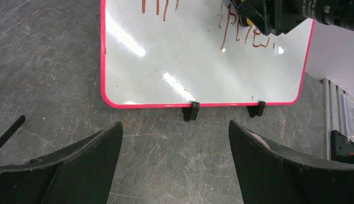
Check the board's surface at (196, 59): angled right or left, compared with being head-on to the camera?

right

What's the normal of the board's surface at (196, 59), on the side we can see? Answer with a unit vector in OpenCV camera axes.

(0.40, 0.21, -0.89)

